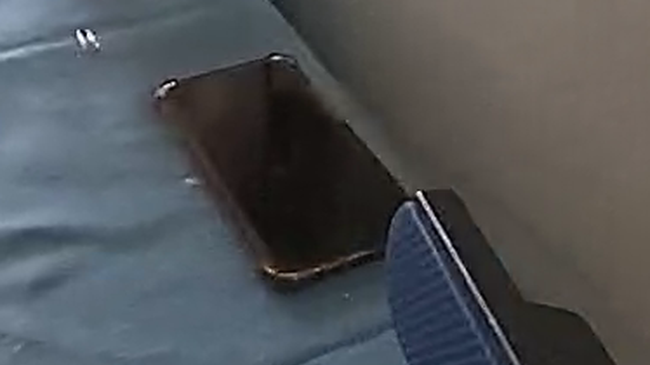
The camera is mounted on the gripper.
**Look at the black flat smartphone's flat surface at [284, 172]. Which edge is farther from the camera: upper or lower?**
upper

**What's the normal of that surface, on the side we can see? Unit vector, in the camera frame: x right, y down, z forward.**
[-0.02, -0.76, -0.65]

